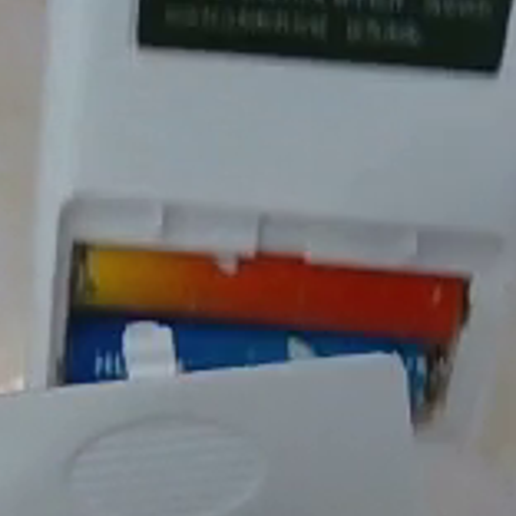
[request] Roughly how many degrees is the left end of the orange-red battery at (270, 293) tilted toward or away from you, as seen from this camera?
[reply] 5° toward me
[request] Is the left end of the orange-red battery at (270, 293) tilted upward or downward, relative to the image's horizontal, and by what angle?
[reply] 5° upward
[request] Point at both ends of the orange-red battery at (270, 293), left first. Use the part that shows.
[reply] (75, 278) and (465, 309)
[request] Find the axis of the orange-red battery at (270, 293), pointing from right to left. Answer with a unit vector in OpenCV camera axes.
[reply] (-0.99, -0.08, -0.08)
